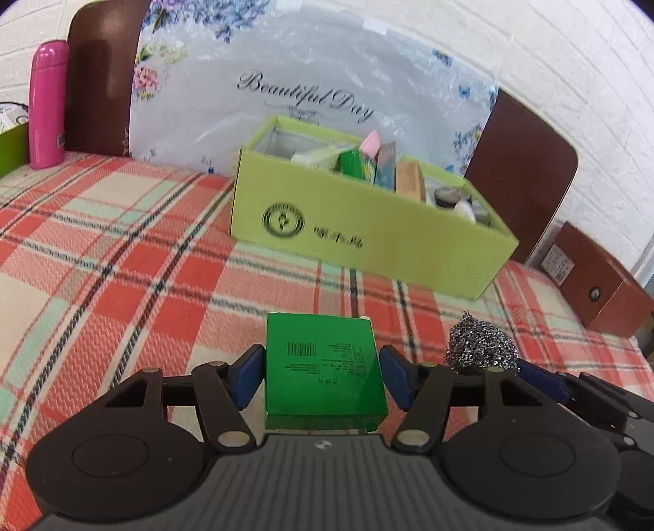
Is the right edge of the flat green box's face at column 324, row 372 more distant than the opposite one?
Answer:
yes
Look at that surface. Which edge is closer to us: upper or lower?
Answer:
the lower edge
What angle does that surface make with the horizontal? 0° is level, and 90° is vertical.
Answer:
11 degrees
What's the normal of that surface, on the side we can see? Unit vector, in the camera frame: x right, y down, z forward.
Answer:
(0.17, -0.68, -0.72)
